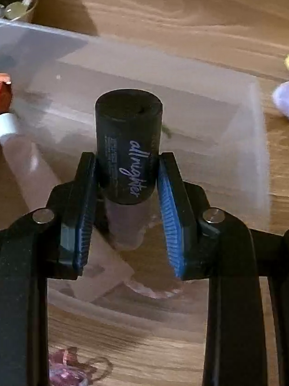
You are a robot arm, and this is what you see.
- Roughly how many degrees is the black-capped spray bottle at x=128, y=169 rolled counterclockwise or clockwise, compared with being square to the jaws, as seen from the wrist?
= 0 degrees
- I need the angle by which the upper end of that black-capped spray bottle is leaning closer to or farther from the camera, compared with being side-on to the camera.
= 45 degrees closer to the camera
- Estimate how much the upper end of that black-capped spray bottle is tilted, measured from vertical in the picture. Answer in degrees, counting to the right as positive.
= 1
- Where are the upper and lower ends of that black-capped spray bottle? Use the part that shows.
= x=129, y=89 and x=126, y=249
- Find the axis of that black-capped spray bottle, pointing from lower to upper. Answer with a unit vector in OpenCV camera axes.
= x=0.05, y=-0.70, z=-0.71
